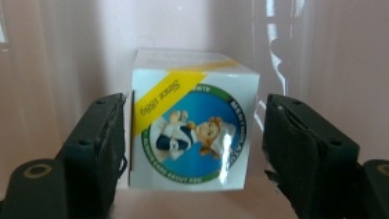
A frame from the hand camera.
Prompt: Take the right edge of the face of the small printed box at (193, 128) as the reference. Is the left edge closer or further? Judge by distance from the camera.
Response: closer

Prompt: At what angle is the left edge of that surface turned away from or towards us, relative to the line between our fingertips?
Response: 3° towards us

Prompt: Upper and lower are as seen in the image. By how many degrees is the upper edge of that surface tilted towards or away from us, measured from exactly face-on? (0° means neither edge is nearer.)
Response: 18° towards us

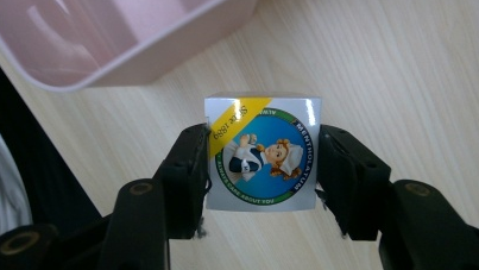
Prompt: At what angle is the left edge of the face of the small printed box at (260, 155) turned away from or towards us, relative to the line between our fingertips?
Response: 4° away from us

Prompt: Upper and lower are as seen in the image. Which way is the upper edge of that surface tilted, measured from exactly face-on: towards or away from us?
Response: towards us

